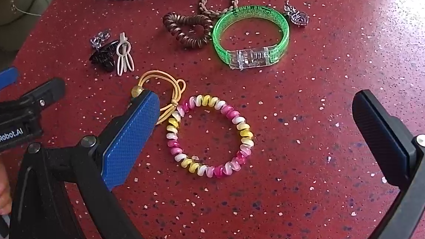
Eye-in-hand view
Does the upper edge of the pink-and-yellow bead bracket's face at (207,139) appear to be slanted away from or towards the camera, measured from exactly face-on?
away
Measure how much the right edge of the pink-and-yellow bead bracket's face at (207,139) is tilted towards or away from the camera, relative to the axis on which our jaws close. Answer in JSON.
{"direction": "towards", "degrees": 5}
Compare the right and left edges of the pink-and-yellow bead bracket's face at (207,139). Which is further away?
left
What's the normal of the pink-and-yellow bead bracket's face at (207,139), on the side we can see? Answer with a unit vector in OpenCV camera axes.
[-0.23, -0.37, -0.90]
